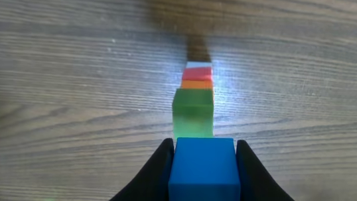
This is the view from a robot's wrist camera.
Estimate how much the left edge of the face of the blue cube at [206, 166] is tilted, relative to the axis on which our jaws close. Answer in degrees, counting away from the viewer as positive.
0
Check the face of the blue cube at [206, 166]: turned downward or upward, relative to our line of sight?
up
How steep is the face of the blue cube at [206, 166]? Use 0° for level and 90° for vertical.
81 degrees
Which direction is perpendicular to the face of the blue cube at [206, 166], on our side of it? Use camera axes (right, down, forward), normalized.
x=-0.05, y=-0.84, z=-0.53
